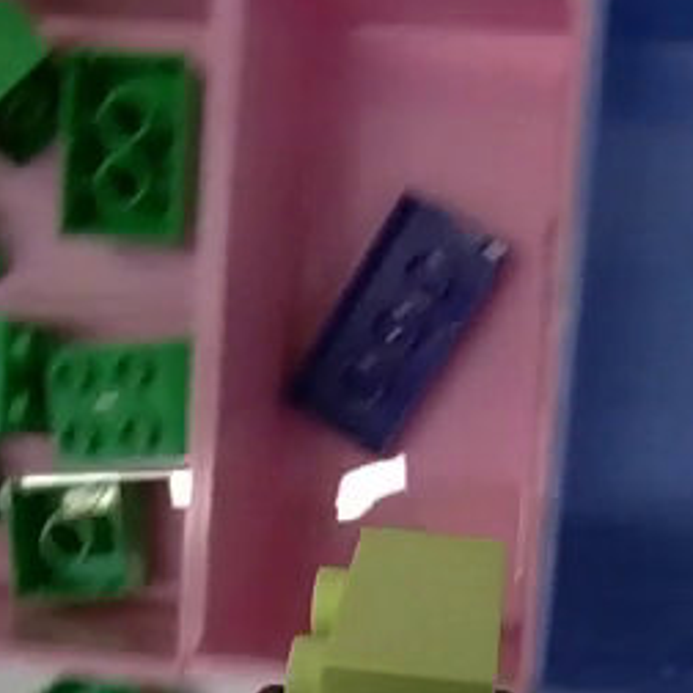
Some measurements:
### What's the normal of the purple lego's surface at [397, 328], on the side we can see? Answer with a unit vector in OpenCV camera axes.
(-0.17, -0.14, -0.97)

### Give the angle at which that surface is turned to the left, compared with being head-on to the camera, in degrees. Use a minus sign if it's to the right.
7

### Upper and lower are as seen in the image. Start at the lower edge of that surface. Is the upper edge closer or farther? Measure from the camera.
farther

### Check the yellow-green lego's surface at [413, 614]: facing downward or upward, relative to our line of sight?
up

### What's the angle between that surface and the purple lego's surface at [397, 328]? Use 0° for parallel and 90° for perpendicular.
60 degrees

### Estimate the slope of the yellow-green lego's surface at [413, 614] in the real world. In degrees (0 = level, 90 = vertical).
63 degrees

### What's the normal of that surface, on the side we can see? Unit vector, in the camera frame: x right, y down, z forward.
(0.02, -0.93, -0.38)

